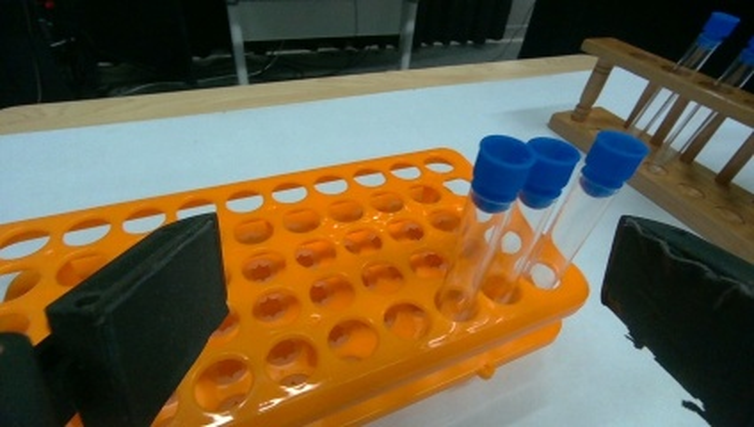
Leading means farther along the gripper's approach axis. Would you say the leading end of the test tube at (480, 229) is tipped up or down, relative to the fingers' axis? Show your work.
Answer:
Ends: lower (450, 319); upper (509, 137)
Axis, upper to lower (right, down, forward): x=-0.04, y=0.72, z=0.69
Fingers: x=0.00, y=-0.30, z=0.95
Result: down
